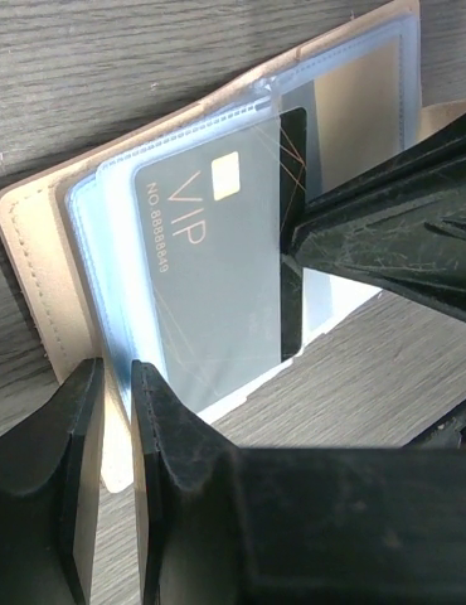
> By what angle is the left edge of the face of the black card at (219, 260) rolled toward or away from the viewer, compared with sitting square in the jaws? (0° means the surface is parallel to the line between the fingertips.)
toward by 33°
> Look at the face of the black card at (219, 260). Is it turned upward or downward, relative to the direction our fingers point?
up
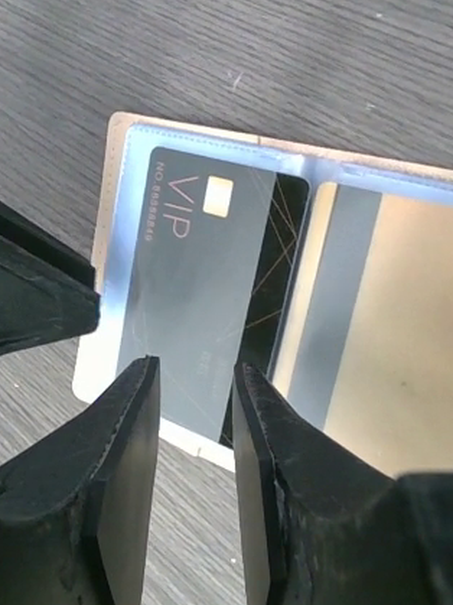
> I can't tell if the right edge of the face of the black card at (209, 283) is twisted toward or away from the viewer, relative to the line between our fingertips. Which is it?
toward
